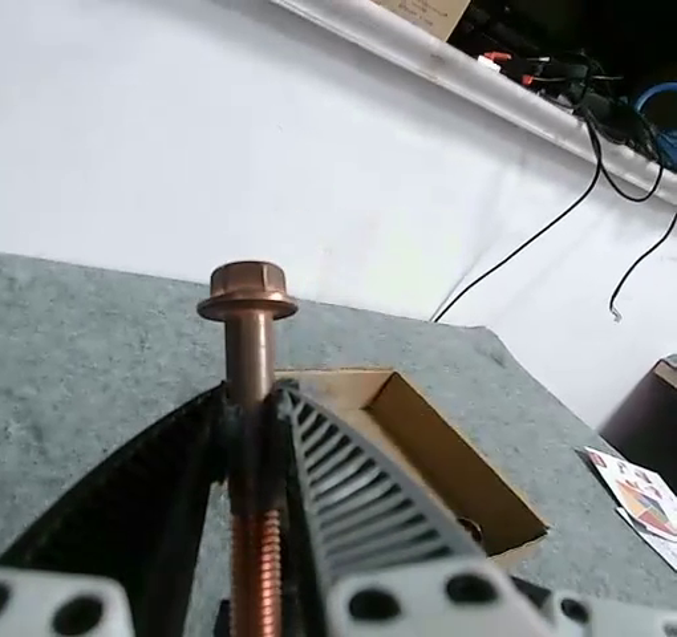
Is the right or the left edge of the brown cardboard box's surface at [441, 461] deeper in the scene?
left
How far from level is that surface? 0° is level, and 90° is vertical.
84°
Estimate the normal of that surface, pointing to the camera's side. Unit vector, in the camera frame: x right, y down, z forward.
x=-0.58, y=-0.08, z=-0.81
